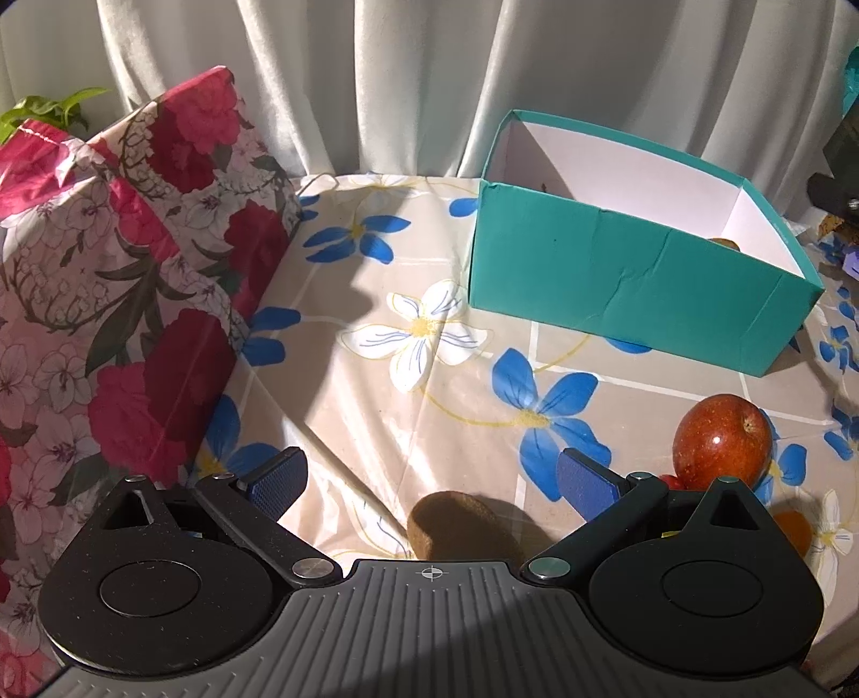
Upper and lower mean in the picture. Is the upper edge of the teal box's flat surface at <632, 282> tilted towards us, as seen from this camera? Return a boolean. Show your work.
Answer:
Normal (right, down, forward): [-0.27, 0.74, -0.62]
Result: True
